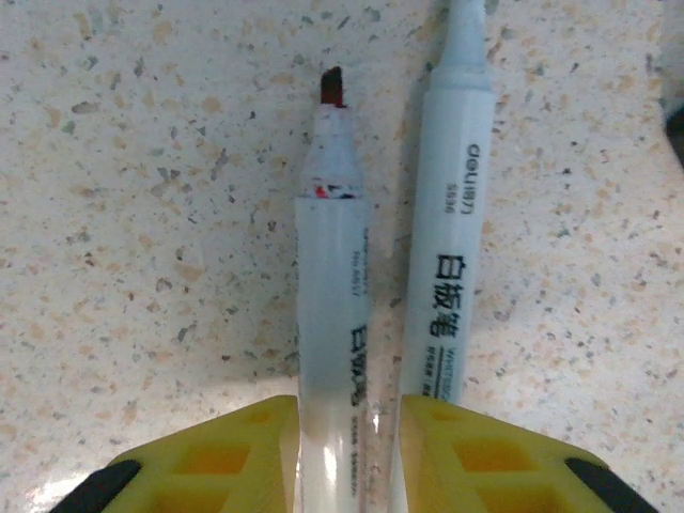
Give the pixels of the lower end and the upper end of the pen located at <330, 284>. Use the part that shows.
<331, 512> and <330, 67>

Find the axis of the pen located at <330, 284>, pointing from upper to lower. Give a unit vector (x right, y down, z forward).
x=0.00, y=0.99, z=0.15

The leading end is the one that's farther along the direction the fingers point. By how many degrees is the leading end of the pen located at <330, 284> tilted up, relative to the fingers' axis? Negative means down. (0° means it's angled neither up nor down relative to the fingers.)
73

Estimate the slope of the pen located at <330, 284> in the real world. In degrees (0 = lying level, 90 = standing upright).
4 deg

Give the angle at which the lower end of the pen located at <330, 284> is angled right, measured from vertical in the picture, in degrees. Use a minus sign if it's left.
0

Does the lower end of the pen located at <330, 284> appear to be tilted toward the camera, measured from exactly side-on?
nope

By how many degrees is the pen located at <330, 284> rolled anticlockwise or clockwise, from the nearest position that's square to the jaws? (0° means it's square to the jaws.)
clockwise by 1 deg

